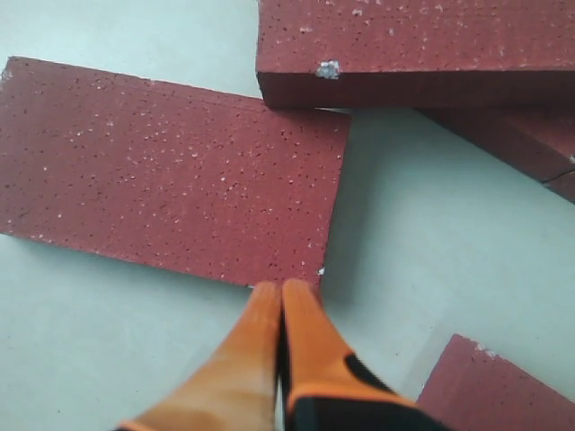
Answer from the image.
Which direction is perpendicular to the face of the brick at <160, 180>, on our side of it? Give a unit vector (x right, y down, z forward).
(-0.05, -0.12, -0.99)

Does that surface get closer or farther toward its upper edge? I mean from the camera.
farther

